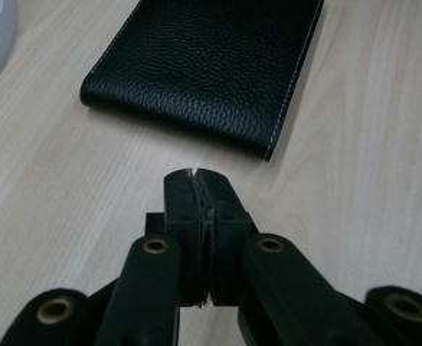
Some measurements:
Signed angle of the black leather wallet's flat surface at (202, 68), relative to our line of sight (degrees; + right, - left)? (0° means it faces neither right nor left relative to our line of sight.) 0
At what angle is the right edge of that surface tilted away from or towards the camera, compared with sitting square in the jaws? Towards by 5°
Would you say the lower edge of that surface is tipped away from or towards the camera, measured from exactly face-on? Towards
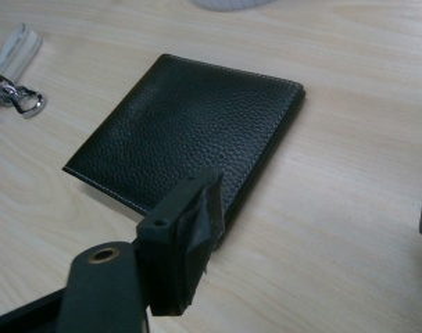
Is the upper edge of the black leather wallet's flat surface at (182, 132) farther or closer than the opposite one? Farther
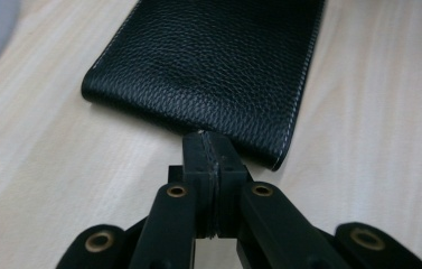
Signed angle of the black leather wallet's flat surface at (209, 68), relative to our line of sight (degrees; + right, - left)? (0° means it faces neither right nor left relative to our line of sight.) 6
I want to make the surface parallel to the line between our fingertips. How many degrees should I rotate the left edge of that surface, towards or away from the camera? Turn it towards the camera by 1°
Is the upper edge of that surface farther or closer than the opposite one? Farther
